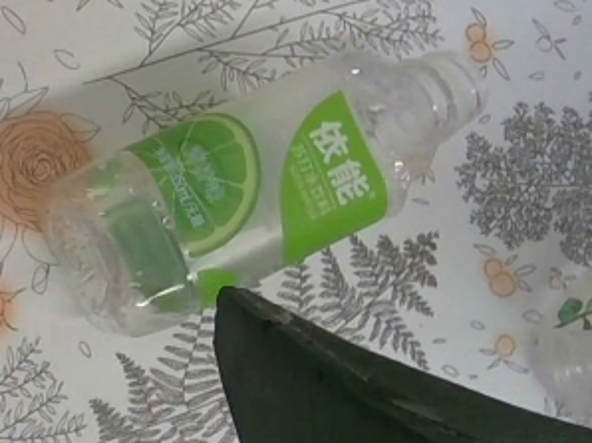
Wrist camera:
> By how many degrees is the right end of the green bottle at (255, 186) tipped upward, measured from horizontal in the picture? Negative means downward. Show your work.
Ends: right (480, 74); left (64, 280)
Result: 26
